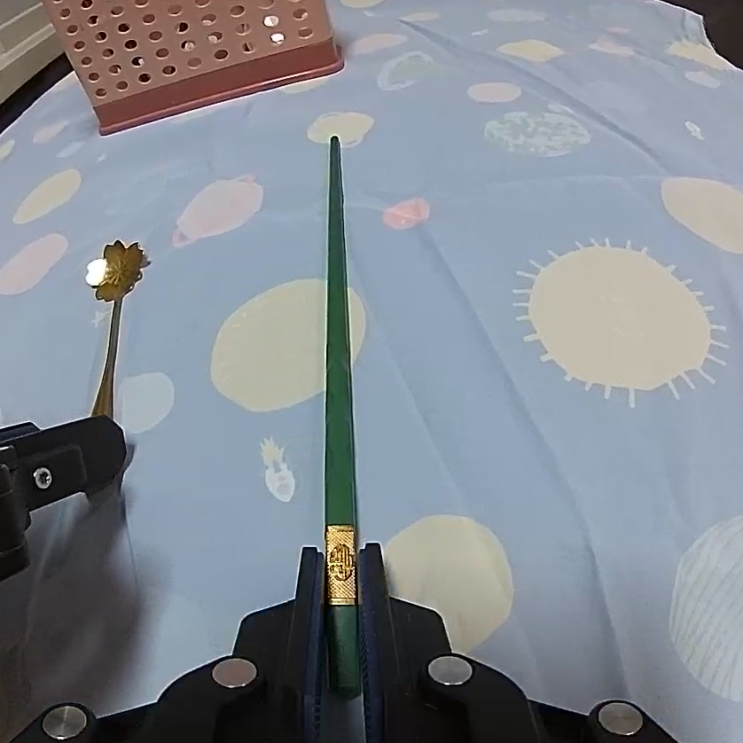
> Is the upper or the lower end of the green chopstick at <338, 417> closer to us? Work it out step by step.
Ends: lower <343, 698>; upper <334, 137>
Axis, upper to lower (right, down, forward): [0.05, 0.75, -0.66]
Result: the lower end
